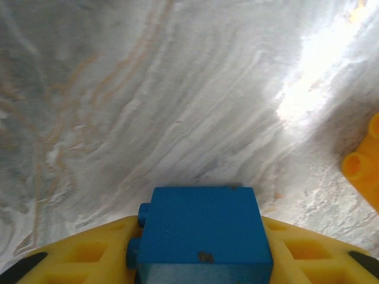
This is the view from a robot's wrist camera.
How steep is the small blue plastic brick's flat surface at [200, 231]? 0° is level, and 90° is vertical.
89 degrees
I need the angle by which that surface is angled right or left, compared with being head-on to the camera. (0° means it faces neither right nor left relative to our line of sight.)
1 degree right
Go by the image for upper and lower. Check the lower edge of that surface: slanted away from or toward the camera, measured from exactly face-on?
toward the camera
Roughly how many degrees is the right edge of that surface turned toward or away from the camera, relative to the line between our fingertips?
0 degrees
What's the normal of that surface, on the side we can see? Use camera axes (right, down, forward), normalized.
x=-0.01, y=-0.88, z=-0.47
